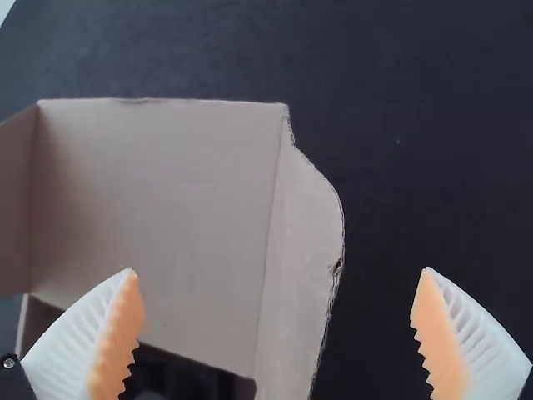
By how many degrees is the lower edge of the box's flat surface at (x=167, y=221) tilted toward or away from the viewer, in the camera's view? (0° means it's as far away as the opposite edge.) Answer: 2 degrees toward
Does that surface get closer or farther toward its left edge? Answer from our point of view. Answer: farther
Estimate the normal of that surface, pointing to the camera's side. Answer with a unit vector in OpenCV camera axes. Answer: x=-0.33, y=-0.08, z=-0.94
